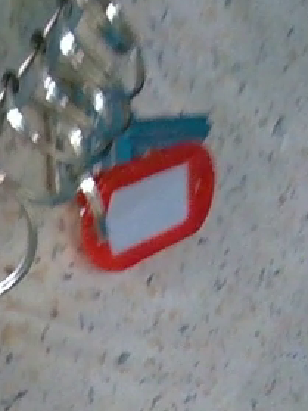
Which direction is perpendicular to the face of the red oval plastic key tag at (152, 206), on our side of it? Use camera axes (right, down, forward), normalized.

(0.83, 0.06, -0.55)

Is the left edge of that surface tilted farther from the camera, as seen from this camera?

no

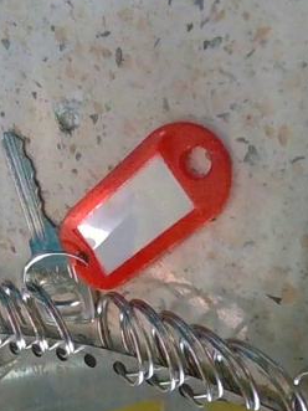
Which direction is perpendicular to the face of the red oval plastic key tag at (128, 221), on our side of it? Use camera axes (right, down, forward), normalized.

(-0.51, 0.18, -0.84)

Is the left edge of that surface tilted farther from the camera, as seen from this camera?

yes

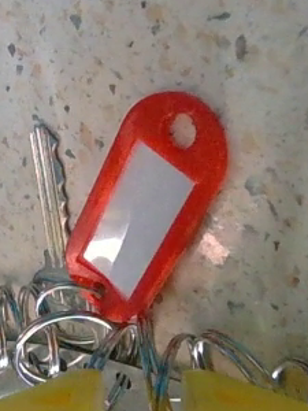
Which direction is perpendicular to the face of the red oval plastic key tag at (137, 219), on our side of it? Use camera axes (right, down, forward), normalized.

(-0.56, 0.23, -0.80)

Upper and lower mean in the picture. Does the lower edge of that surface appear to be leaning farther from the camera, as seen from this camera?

yes

